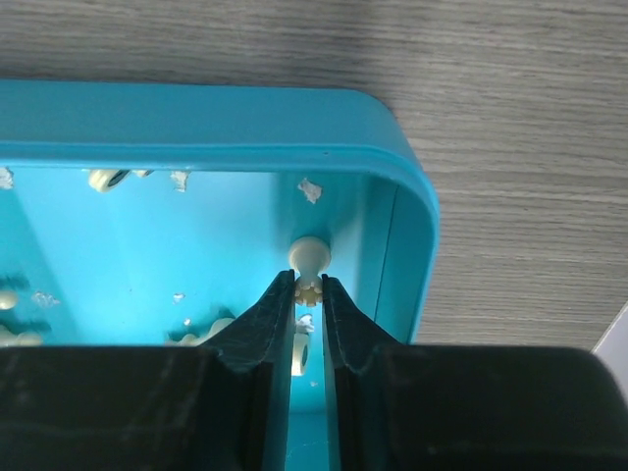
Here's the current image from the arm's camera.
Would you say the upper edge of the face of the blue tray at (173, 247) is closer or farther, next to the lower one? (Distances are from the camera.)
closer

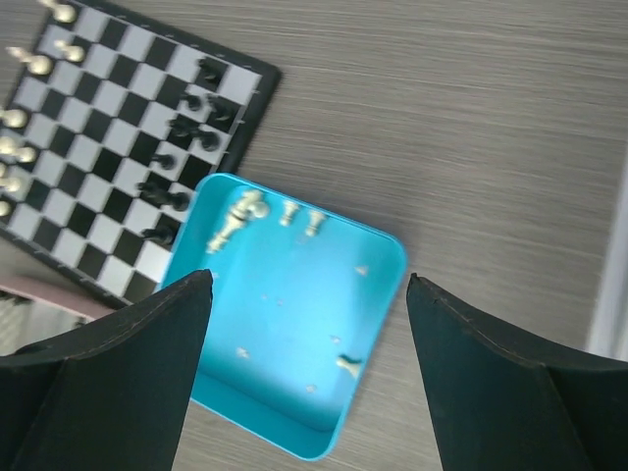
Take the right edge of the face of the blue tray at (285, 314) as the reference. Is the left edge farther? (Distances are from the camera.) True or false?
true

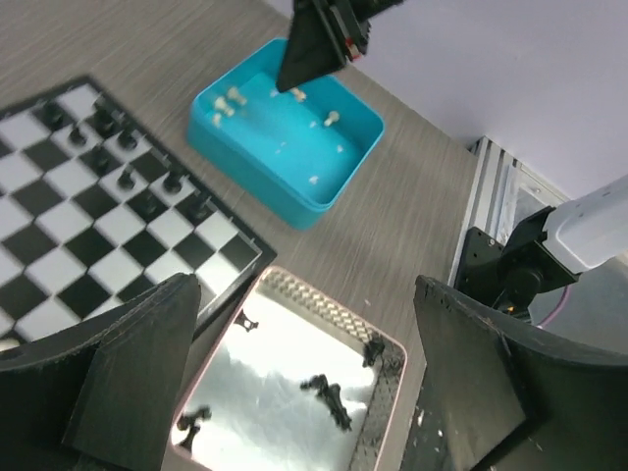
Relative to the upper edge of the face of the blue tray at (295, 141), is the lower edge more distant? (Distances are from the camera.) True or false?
false

